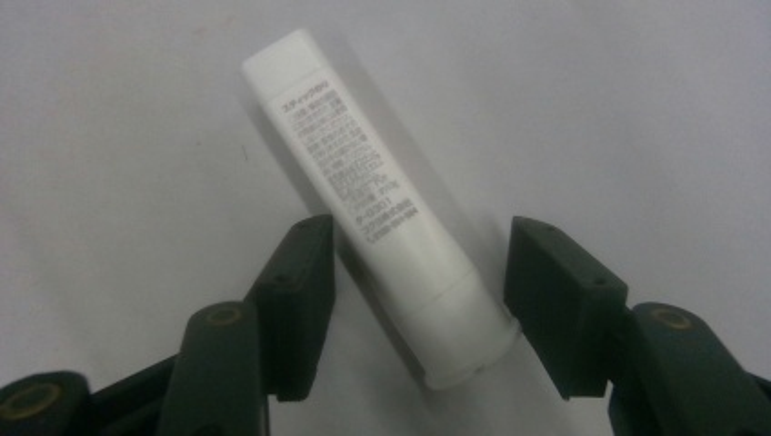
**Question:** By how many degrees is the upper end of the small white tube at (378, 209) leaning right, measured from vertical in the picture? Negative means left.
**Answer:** -34

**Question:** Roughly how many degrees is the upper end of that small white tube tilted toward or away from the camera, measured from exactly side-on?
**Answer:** Away by 8°

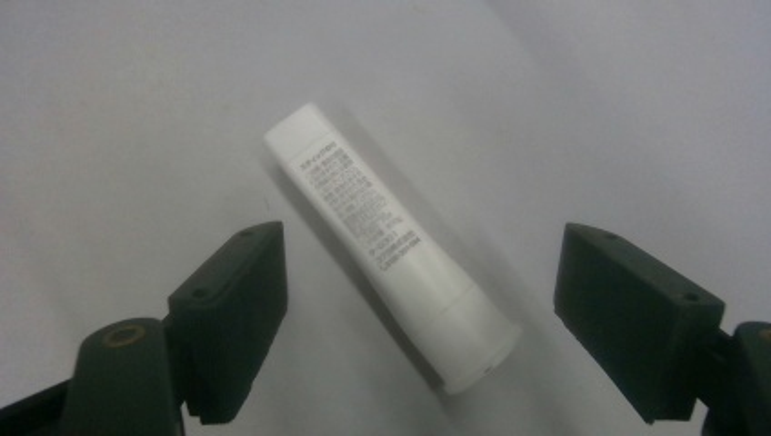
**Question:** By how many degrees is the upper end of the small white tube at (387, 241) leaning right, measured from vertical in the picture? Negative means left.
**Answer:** -38

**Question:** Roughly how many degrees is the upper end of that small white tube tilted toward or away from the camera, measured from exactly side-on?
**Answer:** Away by 9°

